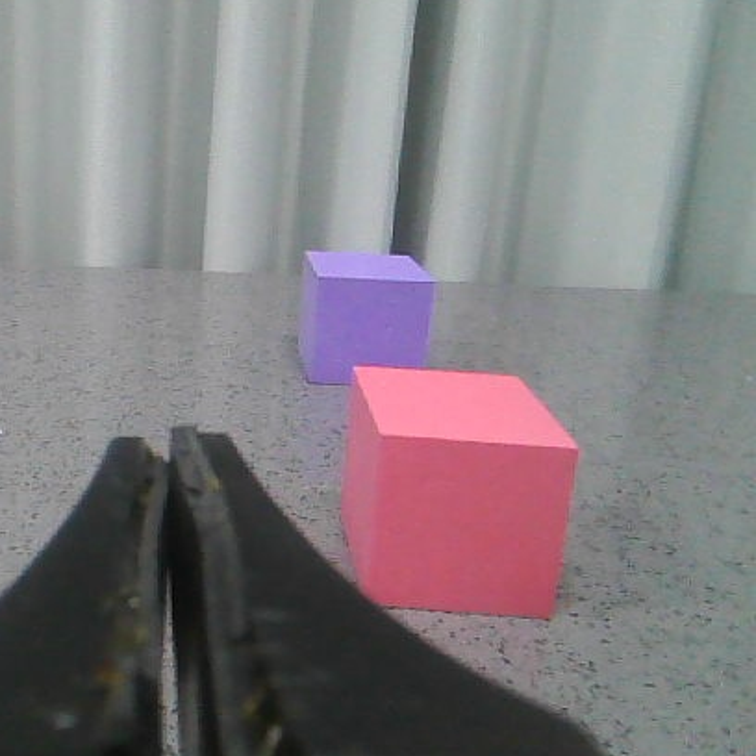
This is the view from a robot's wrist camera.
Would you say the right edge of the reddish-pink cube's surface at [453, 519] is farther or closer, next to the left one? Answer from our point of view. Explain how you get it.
Normal (right, down, forward): [0.10, 0.37, -0.92]
Result: Farther
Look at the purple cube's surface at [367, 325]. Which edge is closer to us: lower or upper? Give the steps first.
Normal (right, down, forward): [0.19, 0.37, -0.91]
Result: Upper
